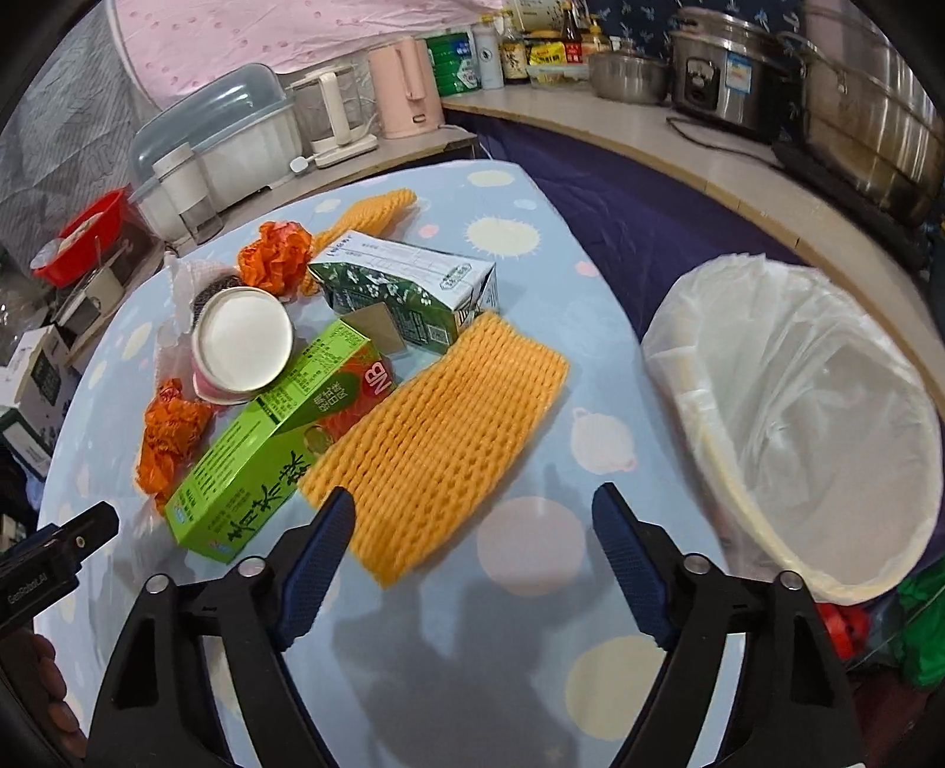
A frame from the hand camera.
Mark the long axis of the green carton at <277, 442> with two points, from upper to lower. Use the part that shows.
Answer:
<377, 336> and <188, 554>
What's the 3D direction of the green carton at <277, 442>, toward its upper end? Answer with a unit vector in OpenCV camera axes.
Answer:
x=0.61, y=-0.70, z=0.36
